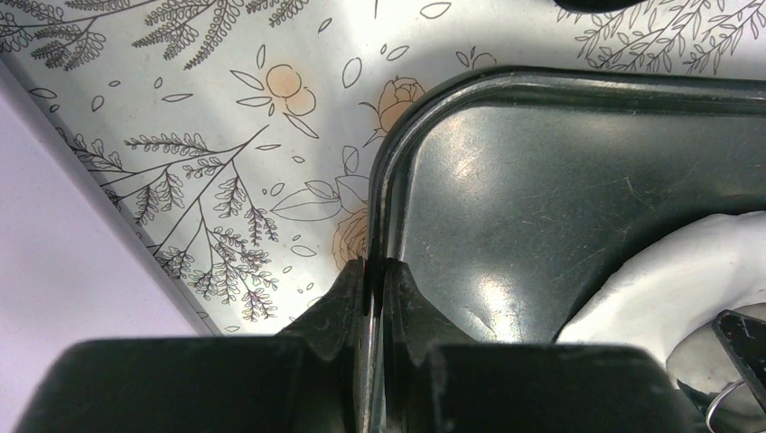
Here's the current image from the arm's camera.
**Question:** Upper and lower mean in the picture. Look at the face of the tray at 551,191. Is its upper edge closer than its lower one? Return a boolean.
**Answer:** true

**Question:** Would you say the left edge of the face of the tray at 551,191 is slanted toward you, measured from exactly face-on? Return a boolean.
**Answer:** true

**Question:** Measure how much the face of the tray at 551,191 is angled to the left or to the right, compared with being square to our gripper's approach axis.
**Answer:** 5 deg right

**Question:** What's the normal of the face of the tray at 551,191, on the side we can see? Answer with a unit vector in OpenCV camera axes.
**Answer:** [0.08, 0.51, -0.85]

